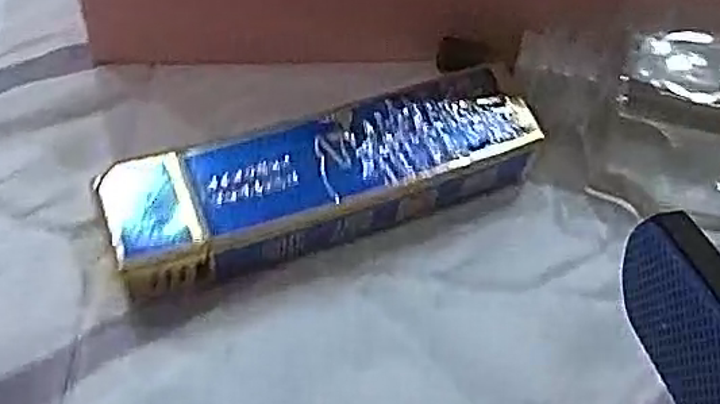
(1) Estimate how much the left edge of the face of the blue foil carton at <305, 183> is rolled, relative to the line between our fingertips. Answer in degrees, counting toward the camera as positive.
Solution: 2
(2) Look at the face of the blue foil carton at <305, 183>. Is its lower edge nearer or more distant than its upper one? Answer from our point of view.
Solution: nearer
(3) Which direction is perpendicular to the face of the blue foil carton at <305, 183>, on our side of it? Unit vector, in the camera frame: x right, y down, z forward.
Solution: x=0.13, y=-0.46, z=-0.88
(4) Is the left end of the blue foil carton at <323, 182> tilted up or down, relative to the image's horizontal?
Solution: down
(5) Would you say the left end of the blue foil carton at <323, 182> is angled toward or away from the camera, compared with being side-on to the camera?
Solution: toward
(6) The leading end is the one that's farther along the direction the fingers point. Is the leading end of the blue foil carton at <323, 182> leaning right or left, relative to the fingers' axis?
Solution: right
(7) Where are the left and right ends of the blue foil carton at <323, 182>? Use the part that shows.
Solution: <108, 248> and <536, 107>
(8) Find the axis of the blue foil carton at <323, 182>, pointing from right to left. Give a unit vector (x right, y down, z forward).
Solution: x=-0.90, y=0.31, z=-0.30
